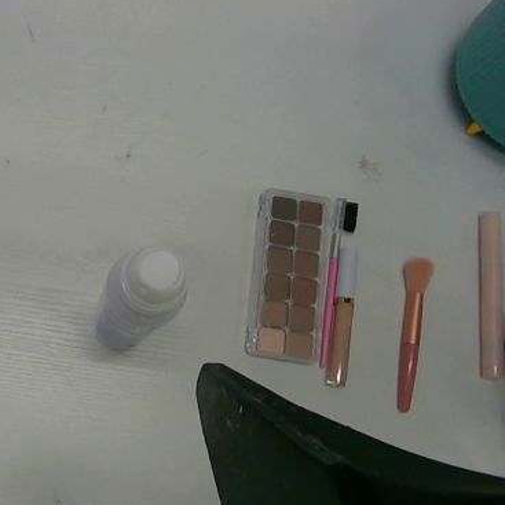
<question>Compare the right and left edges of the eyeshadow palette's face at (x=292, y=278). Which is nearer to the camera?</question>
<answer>left</answer>
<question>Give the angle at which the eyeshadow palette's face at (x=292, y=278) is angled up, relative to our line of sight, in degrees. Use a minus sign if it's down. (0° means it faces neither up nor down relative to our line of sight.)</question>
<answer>15</answer>
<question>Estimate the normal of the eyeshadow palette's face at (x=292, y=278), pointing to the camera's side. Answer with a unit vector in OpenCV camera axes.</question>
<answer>x=0.32, y=-0.28, z=-0.90</answer>
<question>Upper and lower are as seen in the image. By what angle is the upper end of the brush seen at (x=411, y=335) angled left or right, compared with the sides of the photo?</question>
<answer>right by 5 deg</answer>
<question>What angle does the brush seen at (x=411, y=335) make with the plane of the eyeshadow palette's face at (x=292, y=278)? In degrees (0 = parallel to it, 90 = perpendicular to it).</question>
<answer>0 deg</answer>
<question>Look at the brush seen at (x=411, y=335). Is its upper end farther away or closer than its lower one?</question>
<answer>farther away</answer>
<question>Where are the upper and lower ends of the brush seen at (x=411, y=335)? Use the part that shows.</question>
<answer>(x=418, y=259) and (x=403, y=412)</answer>
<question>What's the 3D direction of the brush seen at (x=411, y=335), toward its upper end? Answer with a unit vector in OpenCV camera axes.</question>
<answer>x=0.12, y=-0.93, z=0.34</answer>
